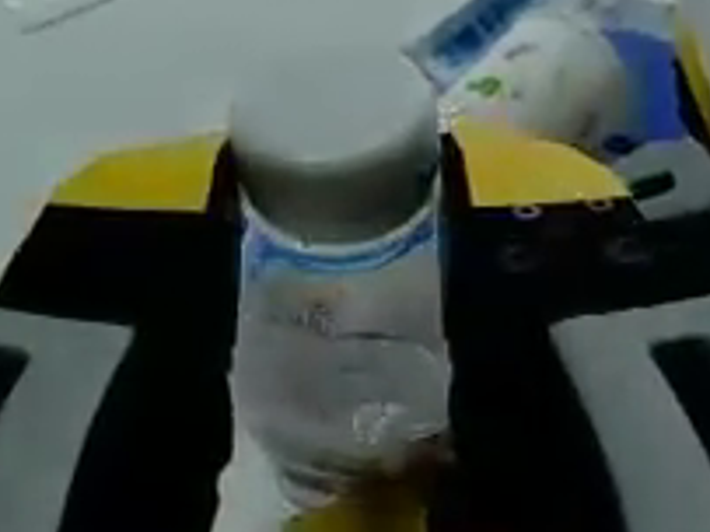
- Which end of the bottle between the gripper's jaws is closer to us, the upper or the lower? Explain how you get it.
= Ends: upper <332, 65>; lower <353, 504>
Axis, lower to upper (right, down, forward): (-0.03, -0.81, -0.59)
Result: The upper end.
